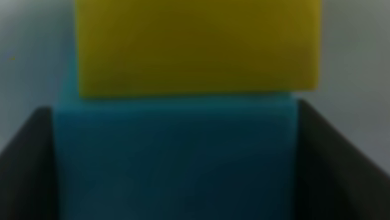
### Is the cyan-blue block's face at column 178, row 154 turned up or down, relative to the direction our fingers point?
Up.

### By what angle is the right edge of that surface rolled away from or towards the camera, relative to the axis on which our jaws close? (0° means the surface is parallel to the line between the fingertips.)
Towards by 1°.

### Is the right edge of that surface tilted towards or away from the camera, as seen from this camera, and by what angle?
Away by 4°.

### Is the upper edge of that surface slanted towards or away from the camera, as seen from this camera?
Towards.

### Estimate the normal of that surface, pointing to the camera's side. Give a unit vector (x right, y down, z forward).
(0.10, 0.40, -0.91)

